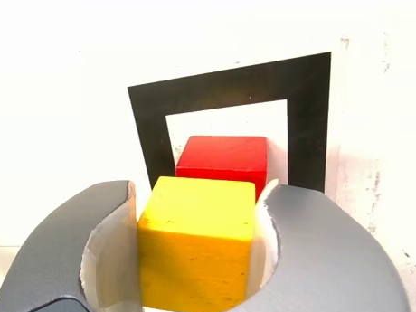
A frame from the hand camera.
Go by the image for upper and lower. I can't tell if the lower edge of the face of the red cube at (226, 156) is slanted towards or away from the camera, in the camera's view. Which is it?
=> Towards the camera.
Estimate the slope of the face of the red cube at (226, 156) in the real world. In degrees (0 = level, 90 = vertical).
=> 89 degrees.
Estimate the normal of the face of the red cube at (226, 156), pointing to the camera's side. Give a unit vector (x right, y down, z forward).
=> x=-0.01, y=-0.92, z=-0.40
